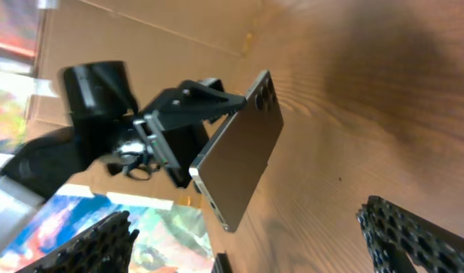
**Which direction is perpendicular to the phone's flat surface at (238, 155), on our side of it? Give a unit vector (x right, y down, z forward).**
(0.85, 0.00, -0.52)

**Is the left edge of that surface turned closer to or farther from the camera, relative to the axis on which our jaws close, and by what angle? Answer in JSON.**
{"direction": "closer", "degrees": 60}

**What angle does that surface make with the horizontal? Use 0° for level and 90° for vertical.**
51 deg

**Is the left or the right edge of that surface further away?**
right

